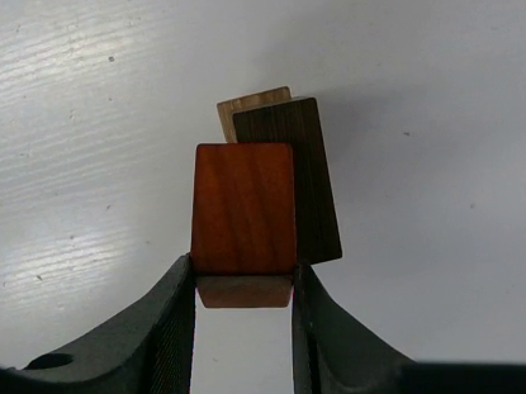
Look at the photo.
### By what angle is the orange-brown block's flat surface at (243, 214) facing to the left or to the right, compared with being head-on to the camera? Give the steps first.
Normal (right, down, forward): x=0.04, y=-0.38, z=-0.93
Result: 0 degrees

